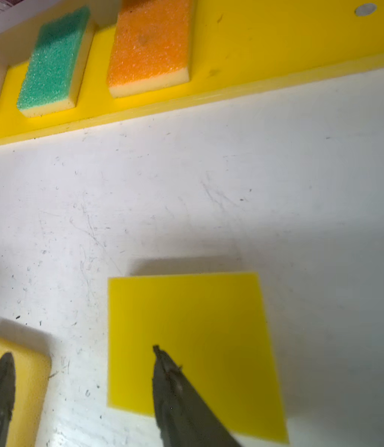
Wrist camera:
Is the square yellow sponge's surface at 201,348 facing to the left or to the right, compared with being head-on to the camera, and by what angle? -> 7 deg left.
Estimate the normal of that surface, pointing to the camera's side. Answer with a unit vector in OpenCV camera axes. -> x=-0.15, y=-0.33, z=-0.93
